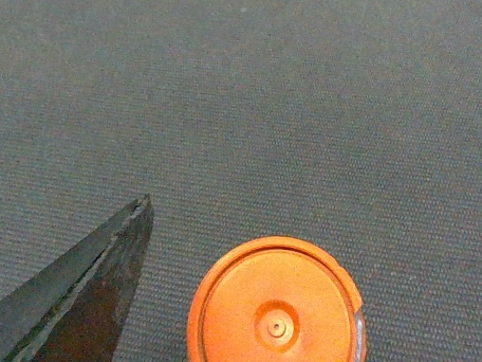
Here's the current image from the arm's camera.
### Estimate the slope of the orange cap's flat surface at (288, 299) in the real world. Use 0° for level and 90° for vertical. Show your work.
Normal (right, down, forward): x=-0.10, y=-0.42, z=-0.90
Up: x=-0.11, y=-0.49, z=-0.86
Result: 5 degrees

